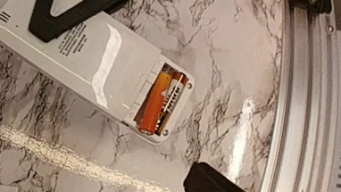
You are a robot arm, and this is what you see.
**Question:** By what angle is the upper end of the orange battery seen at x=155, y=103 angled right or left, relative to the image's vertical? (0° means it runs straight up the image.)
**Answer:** 18° right

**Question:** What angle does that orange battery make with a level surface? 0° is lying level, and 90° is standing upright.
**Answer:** 0°

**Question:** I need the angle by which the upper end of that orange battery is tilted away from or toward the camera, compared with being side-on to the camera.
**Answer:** 17° away

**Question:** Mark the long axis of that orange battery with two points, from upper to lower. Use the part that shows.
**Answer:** x=165, y=72 and x=144, y=133

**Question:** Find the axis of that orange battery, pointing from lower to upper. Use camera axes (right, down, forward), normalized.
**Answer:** x=0.27, y=-0.91, z=0.32

